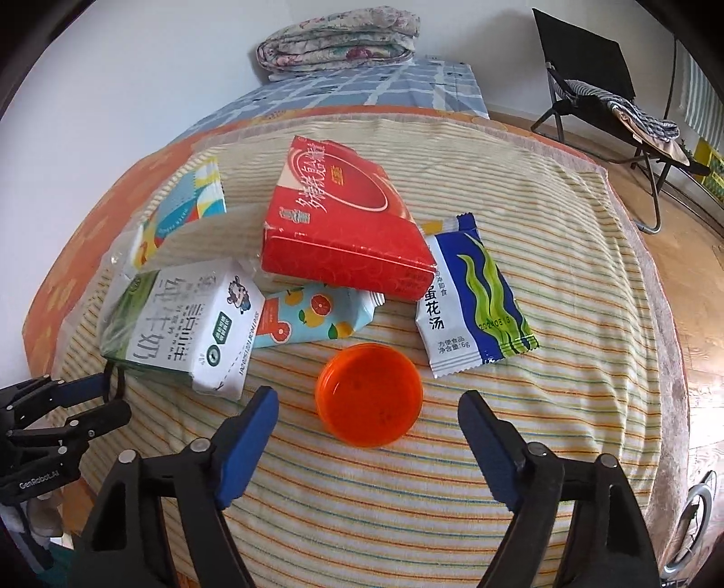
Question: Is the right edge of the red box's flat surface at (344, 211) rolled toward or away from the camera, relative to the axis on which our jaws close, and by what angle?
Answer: away by 23 degrees

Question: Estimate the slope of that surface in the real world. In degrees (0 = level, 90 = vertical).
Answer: 30 degrees

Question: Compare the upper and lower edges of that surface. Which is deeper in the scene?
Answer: upper

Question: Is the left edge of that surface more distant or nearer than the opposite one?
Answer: nearer

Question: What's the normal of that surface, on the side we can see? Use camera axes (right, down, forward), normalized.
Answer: [0.38, -0.66, -0.65]

